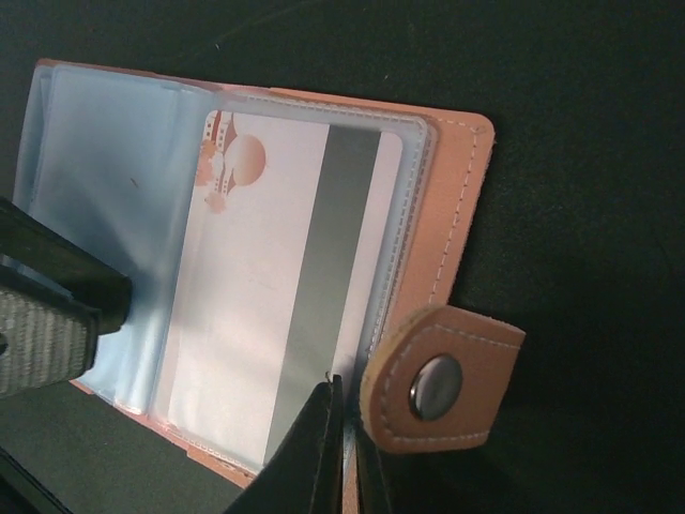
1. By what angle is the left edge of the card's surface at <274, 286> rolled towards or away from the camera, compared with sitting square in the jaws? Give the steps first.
Normal (right, down, forward): [-0.39, -0.02, -0.92]
Line between the fingertips: [1.00, -0.01, -0.01]
Result: away by 22°
